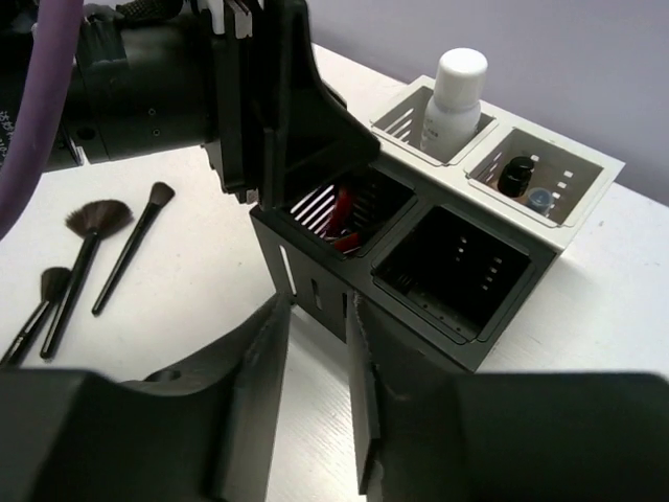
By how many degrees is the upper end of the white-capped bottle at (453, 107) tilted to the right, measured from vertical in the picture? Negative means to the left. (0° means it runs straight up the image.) 14
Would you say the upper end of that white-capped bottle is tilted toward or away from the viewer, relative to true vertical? away
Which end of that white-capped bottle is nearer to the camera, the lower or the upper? upper
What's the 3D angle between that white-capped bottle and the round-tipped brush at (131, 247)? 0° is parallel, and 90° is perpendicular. 79°
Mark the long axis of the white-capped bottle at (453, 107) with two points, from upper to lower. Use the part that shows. (468, 48) and (440, 161)
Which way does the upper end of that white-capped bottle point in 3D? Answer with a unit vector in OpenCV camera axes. [0.02, -0.69, -0.73]
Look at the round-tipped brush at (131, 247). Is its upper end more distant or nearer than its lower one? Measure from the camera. more distant
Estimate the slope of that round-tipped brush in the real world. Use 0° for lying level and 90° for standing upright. 1°
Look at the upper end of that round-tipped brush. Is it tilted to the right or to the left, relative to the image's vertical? right
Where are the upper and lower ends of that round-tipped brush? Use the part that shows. (166, 184) and (93, 315)
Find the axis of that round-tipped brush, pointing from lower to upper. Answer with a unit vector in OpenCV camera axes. [0.21, -0.82, 0.53]
